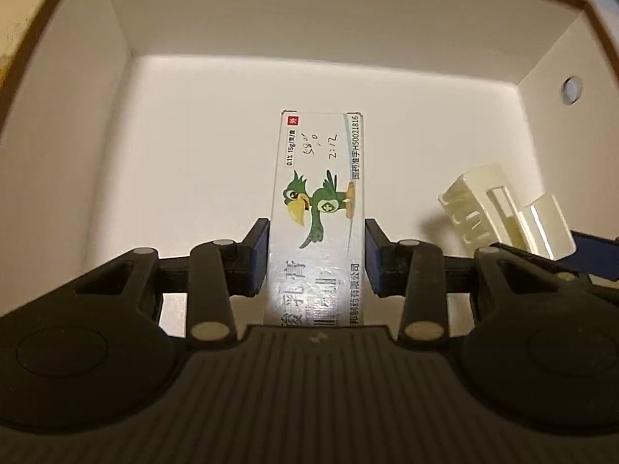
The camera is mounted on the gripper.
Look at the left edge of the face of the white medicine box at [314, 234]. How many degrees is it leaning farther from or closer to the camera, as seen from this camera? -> 1° farther from the camera
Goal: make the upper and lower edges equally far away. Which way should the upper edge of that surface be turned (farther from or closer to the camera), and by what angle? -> Turn it 12° closer to the camera
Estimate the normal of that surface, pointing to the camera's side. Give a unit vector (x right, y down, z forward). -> [-0.03, -0.21, -0.98]
